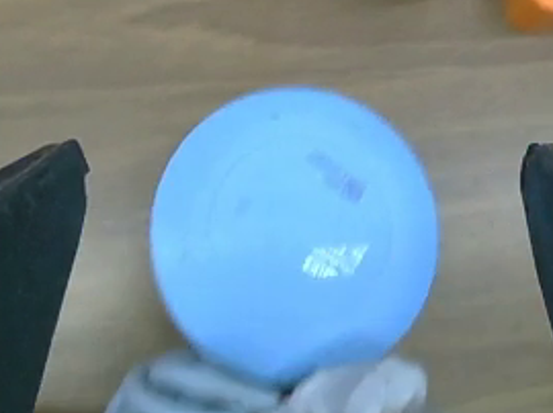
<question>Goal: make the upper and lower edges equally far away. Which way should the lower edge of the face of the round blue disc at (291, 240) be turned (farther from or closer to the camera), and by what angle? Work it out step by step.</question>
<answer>Normal (right, down, forward): (0.16, -0.12, -0.98)
Result: Turn it farther from the camera by 5 degrees.</answer>
